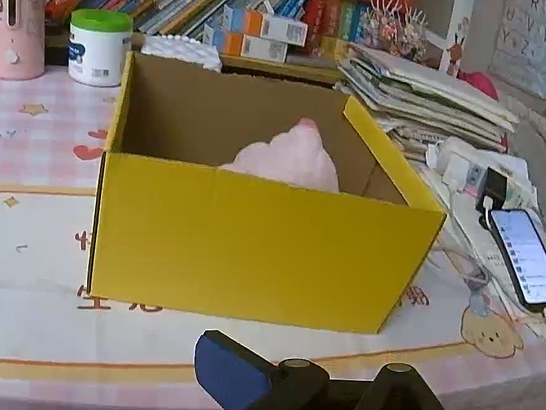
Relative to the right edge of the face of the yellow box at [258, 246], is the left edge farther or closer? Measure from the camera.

closer

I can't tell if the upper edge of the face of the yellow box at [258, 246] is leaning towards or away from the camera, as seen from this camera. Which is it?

towards the camera

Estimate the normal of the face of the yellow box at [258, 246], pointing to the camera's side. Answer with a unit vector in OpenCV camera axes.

(0.18, 0.57, -0.80)

